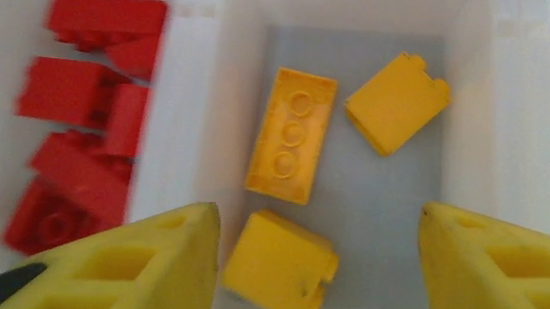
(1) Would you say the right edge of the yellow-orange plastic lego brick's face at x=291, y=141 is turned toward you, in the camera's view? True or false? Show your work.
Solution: Normal (right, down, forward): x=-0.23, y=-0.10, z=-0.97
Result: true
